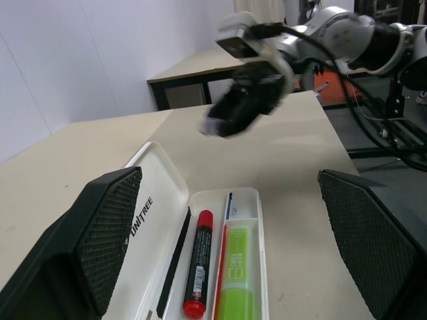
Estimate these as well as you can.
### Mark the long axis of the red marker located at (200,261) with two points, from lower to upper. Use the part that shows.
(193,319) and (206,210)

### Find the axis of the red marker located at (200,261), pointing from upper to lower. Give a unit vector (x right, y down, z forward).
[-0.05, 0.46, -0.89]

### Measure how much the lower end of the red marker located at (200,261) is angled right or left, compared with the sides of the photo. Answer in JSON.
{"direction": "left", "degrees": 7}

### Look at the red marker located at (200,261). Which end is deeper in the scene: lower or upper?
upper

